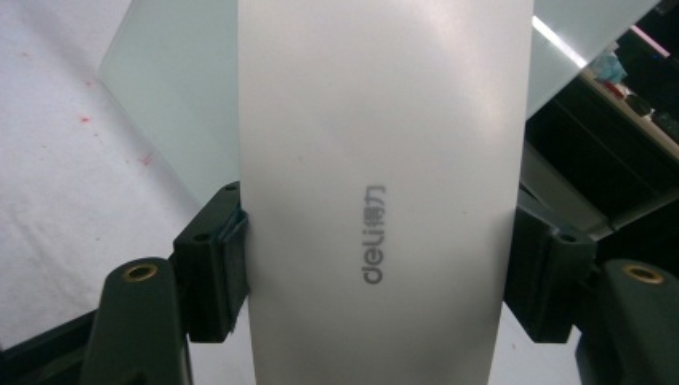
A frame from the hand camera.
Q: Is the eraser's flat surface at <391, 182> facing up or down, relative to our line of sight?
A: down
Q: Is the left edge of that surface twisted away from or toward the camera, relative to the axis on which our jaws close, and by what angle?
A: away by 4°
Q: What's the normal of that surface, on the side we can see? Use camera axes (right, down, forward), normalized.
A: (-0.06, 0.19, -0.98)
